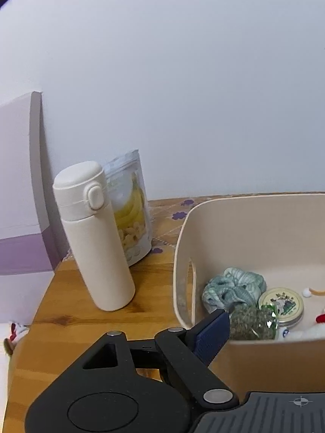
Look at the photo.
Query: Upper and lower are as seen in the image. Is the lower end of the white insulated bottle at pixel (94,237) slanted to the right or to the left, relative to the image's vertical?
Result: to the right
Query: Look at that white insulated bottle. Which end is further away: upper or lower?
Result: the lower end
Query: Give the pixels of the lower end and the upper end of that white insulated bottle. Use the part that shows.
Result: (121,307) and (76,163)
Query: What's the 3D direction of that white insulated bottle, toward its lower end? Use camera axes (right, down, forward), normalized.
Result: [0.14, 0.86, 0.48]
